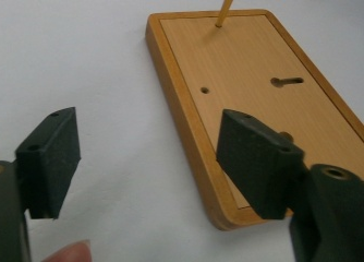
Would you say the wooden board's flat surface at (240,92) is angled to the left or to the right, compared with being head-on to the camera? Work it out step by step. Normal (right, down, forward): [0.27, -0.50, -0.83]
Result: To the right
